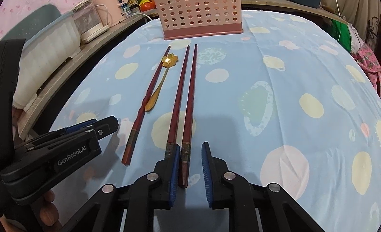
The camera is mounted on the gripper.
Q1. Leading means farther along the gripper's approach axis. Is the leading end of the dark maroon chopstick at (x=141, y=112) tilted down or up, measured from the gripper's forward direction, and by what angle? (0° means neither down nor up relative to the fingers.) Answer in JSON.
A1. {"direction": "up", "degrees": 35}

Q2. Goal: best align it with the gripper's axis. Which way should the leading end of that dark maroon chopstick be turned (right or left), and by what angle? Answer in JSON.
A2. {"turn": "left", "degrees": 6}

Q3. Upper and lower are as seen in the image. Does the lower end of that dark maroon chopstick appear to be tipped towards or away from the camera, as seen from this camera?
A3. towards

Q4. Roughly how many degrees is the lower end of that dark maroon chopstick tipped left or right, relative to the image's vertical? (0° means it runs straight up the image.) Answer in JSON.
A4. {"direction": "left", "degrees": 20}

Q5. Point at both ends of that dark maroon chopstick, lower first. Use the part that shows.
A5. (x=124, y=164) and (x=162, y=61)

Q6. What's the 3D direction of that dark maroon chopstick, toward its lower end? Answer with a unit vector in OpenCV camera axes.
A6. x=-0.09, y=0.78, z=-0.62

